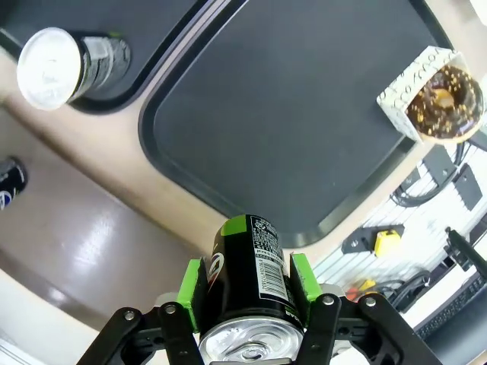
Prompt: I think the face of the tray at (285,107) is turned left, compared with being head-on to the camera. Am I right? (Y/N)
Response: N

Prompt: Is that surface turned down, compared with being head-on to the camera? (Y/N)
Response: Y

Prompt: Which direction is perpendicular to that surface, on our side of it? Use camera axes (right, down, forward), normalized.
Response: (0.08, 0.46, -0.89)

